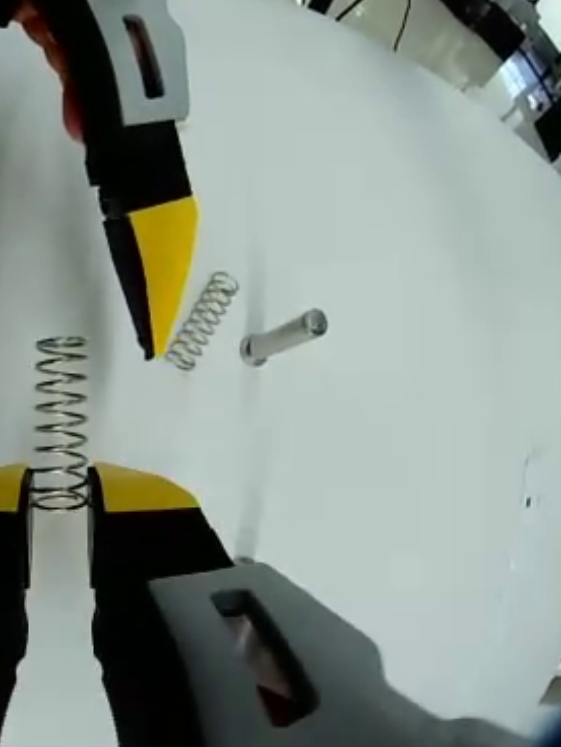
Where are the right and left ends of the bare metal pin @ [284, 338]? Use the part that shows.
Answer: [326, 318] and [242, 356]
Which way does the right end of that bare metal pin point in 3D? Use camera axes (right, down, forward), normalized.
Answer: x=0.52, y=-0.14, z=-0.84
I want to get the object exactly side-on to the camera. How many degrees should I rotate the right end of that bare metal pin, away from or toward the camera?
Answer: Turn it away from the camera by 57 deg.
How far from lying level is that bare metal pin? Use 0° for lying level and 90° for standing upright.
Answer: 89 deg.
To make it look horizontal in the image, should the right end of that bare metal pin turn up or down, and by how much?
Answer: Turn it down by 24 deg.
